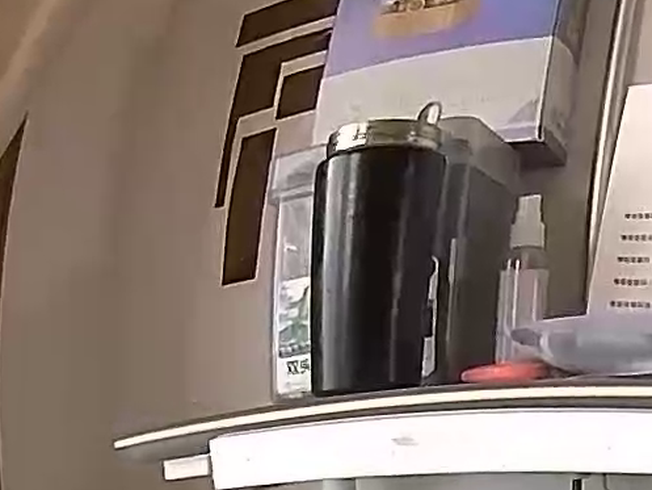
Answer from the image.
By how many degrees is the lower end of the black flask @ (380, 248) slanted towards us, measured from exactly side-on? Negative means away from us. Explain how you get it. Ends: lower (379, 391); upper (391, 107)
Axis, upper to lower (right, down, forward): (0.05, 0.99, -0.14)
Result: 8
